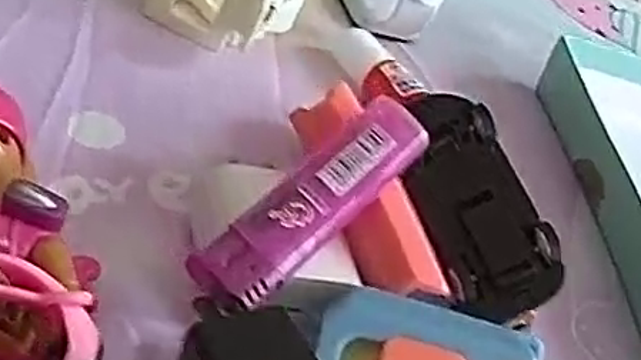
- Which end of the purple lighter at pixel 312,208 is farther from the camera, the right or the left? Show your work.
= Ends: right 412,113; left 208,299
Axis, left to right (right, down, forward): x=0.64, y=-0.55, z=0.53
Result: Right
